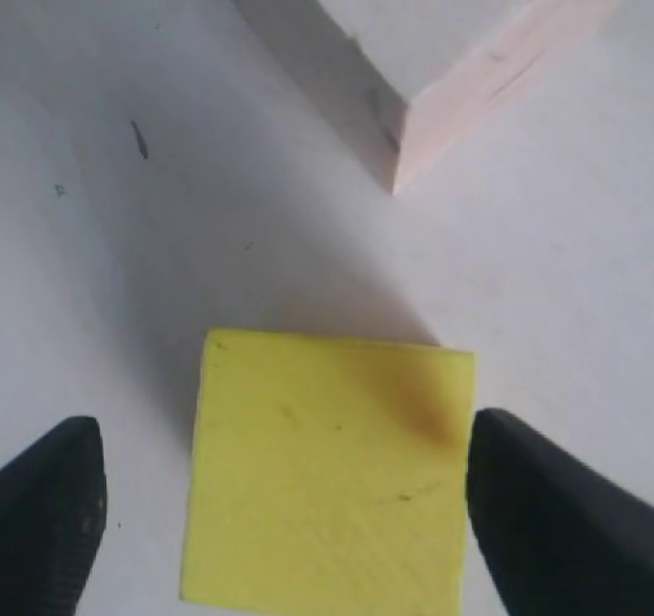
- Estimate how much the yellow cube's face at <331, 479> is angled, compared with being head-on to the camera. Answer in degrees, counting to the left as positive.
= 3
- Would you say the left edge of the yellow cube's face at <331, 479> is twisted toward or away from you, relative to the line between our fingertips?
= away
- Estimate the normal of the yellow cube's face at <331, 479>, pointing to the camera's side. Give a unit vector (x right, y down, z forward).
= [-0.06, -0.07, -1.00]
